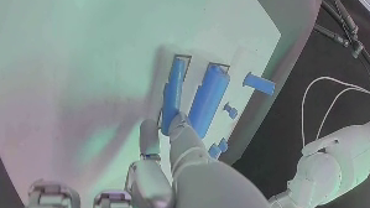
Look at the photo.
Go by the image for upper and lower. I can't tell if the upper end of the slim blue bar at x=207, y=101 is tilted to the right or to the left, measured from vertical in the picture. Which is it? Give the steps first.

Ends: upper x=220, y=67; lower x=194, y=134
Result: right

